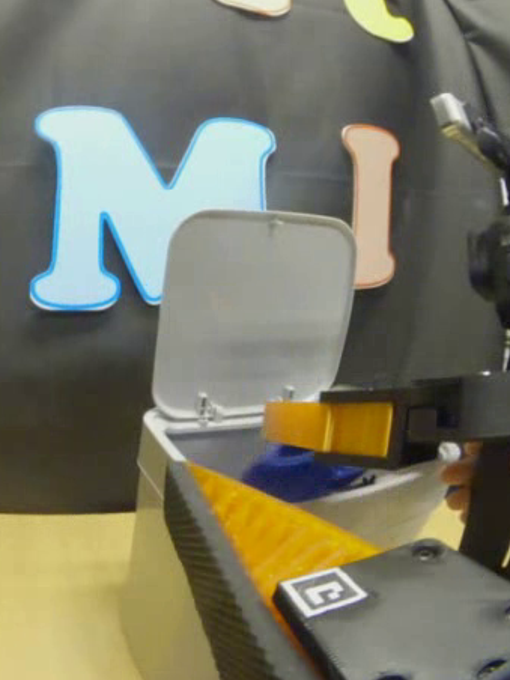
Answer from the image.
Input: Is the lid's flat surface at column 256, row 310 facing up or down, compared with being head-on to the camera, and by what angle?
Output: 11° down.
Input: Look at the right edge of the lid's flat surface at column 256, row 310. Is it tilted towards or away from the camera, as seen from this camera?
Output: Away.
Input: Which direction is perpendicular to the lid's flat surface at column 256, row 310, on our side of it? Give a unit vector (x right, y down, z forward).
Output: (0.50, 0.23, -0.84)
